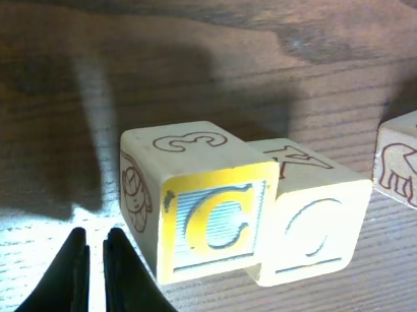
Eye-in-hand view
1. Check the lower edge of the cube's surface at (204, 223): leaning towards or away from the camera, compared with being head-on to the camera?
away from the camera
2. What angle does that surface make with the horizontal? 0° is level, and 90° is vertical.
3 degrees
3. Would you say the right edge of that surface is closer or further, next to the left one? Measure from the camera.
further
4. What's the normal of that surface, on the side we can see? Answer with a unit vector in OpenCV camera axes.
x=0.45, y=0.39, z=-0.80
